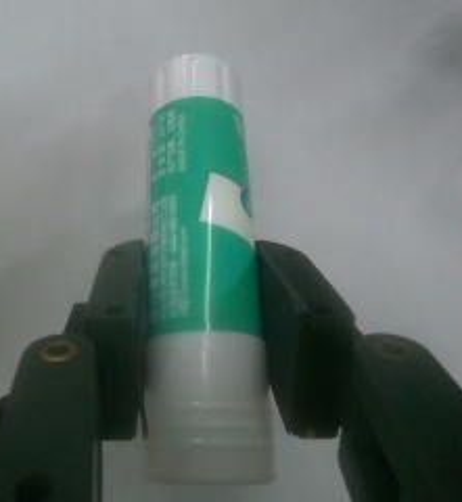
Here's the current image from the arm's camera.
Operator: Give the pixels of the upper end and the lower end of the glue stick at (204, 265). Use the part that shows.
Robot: (197, 54) and (210, 482)
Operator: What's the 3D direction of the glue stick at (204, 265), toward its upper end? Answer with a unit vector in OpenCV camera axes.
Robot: x=-0.05, y=-0.90, z=0.43
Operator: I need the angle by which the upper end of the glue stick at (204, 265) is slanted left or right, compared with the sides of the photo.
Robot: left by 2°
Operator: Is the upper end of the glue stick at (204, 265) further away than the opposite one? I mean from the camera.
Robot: yes
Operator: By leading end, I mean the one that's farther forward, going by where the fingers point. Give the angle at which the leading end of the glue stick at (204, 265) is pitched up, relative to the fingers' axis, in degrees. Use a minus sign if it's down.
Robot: 47
